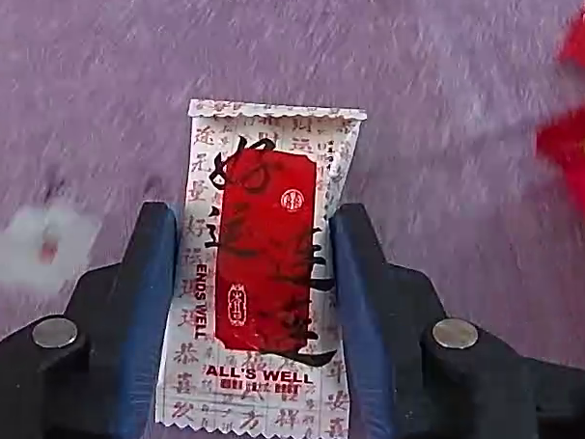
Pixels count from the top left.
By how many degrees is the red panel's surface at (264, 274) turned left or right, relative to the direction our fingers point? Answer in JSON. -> {"direction": "left", "degrees": 8}
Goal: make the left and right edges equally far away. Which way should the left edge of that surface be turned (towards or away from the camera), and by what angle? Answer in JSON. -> {"turn": "towards", "degrees": 4}
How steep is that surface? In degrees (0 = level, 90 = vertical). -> 10°
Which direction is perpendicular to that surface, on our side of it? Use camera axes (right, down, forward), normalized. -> [-0.03, -0.12, -0.99]
